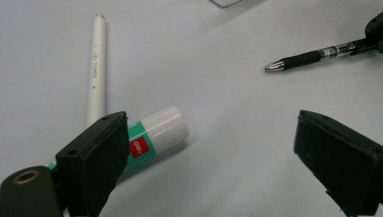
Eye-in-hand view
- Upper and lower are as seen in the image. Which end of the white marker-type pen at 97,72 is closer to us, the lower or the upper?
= lower
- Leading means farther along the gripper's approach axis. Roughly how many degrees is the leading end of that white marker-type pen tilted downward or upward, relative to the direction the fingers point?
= up by 42 degrees
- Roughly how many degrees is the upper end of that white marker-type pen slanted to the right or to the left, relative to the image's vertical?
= right by 3 degrees
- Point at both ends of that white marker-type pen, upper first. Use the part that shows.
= 100,14 and 95,127
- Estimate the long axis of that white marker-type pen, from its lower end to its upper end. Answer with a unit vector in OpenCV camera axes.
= x=-0.21, y=-0.84, z=0.50
